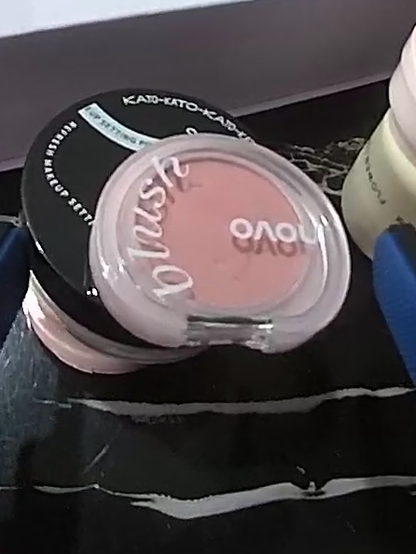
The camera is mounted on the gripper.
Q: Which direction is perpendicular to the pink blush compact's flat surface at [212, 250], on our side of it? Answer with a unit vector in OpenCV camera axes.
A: x=0.30, y=-0.36, z=-0.88
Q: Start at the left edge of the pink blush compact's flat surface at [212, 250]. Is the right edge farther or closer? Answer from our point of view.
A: farther
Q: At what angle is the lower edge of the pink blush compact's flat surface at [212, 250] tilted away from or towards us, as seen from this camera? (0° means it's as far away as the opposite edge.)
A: towards us by 25°
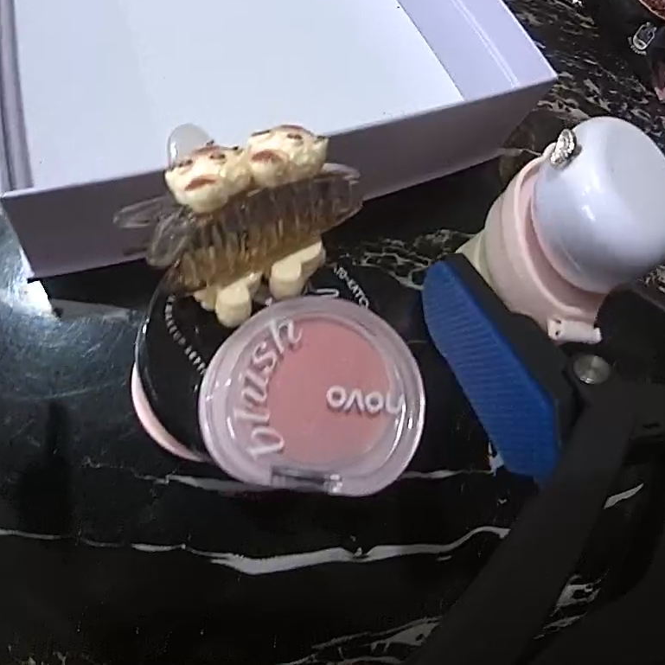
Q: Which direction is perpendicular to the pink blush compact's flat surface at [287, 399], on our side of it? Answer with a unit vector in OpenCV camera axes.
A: x=0.42, y=-0.22, z=-0.88
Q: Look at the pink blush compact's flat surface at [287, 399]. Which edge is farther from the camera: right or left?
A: the right edge
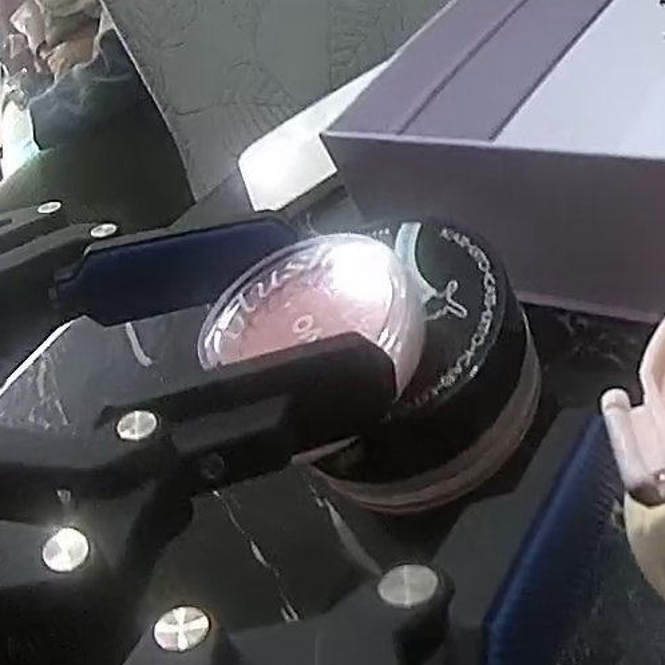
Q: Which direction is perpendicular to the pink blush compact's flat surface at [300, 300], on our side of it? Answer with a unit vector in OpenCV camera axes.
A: x=-0.52, y=-0.55, z=-0.65
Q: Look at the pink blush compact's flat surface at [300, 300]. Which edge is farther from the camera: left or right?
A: the left edge
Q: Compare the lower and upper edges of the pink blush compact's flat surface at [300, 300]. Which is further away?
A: the upper edge
